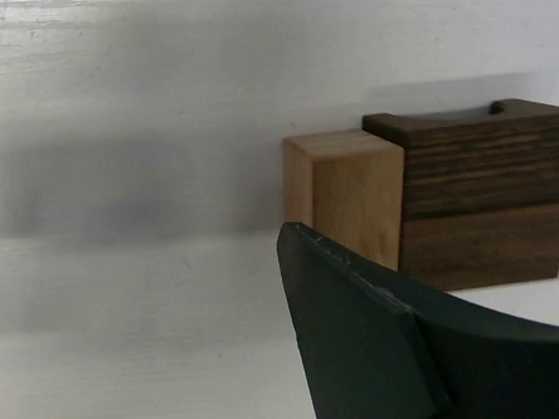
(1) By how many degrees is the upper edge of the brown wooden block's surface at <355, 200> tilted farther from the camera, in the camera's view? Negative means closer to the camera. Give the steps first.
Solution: Normal (right, down, forward): (0.29, 0.34, -0.89)
Result: -21
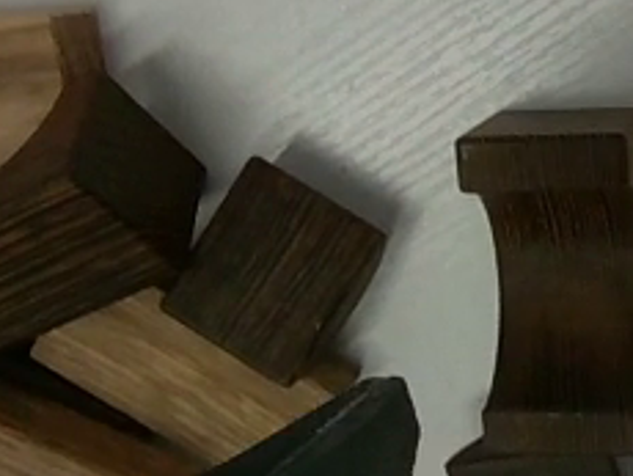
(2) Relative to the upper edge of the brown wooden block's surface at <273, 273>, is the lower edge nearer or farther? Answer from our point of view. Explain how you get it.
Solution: Normal (right, down, forward): (-0.27, 0.13, -0.95)
Result: Farther.
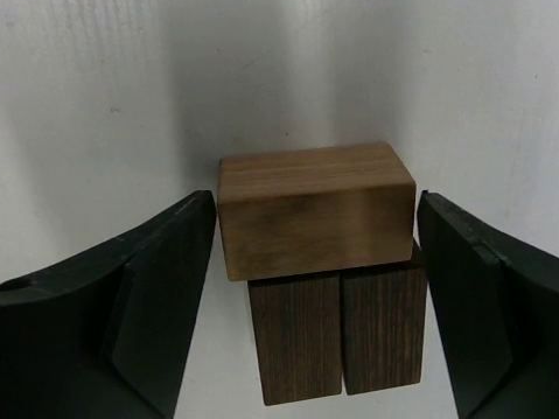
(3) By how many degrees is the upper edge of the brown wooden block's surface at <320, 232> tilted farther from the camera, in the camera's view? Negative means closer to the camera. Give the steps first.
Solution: Normal (right, down, forward): (0.05, 0.49, -0.87)
Result: -33
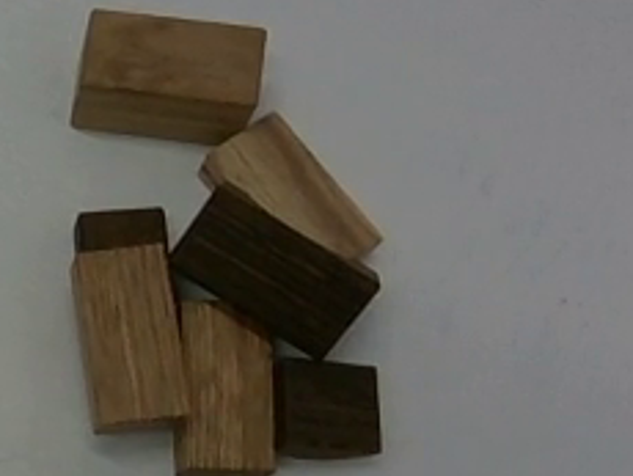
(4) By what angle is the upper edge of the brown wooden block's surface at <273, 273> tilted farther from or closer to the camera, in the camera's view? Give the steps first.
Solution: Normal (right, down, forward): (0.01, 0.05, -1.00)
Result: Closer by 4°.
